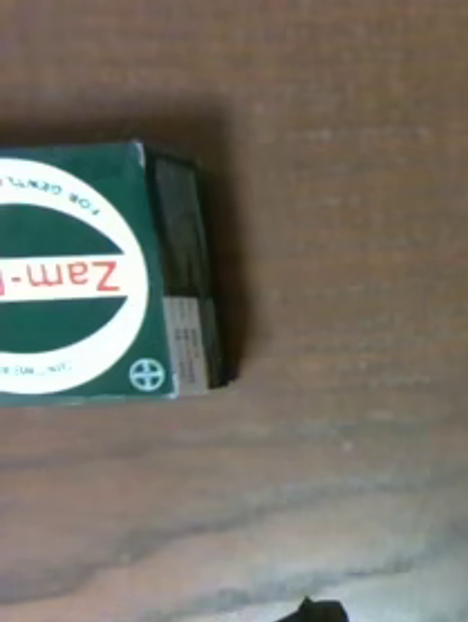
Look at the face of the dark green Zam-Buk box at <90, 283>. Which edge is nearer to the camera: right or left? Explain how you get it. Normal (right, down, forward): x=-0.44, y=0.00, z=-0.90
Result: Right
